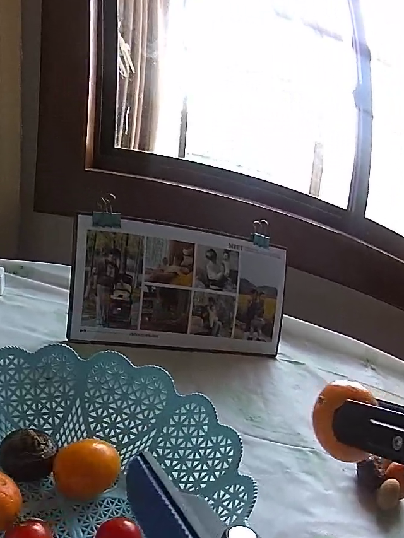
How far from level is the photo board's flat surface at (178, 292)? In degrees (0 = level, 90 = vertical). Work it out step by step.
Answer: Normal (right, down, forward): (0.47, 0.00, -0.88)
Up: (0.24, -0.94, -0.23)
Result: 72°.
